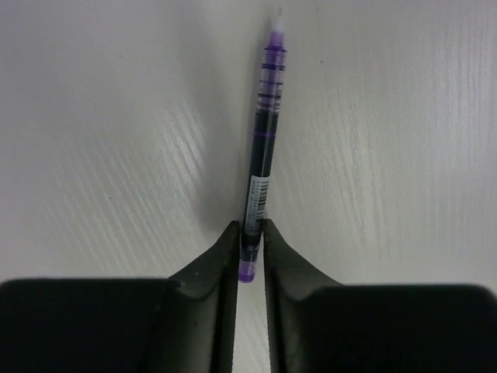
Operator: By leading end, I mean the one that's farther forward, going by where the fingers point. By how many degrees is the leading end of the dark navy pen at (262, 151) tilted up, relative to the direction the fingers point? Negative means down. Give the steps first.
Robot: Ends: upper (280, 8); lower (245, 282)
Axis, lower to upper (right, down, forward): [0.11, -0.93, -0.34]
Fingers: [0.01, -0.77, 0.64]
Result: 60
